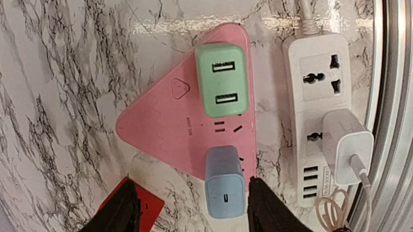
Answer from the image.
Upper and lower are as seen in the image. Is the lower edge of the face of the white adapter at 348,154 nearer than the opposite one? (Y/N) N
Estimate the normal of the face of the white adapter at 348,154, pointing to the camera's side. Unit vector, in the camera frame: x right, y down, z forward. (-0.22, 0.37, -0.90)
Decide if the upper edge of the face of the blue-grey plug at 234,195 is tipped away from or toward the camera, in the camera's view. Toward.
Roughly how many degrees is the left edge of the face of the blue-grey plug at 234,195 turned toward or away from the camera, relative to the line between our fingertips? Away by 8°.
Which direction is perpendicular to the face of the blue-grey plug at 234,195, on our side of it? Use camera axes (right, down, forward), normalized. (-0.08, 0.35, -0.93)
